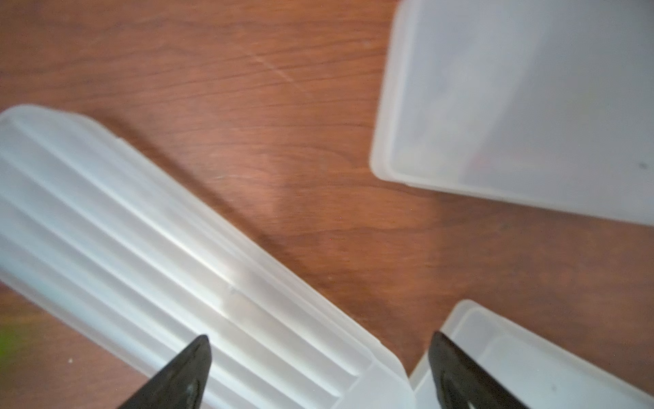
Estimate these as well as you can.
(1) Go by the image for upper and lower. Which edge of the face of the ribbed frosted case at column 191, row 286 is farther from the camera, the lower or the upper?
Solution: The lower edge.
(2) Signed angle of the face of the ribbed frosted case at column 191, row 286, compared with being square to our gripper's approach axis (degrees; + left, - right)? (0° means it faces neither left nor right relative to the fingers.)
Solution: 1
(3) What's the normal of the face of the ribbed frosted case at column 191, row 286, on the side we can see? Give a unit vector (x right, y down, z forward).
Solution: (0.00, 0.16, -0.99)
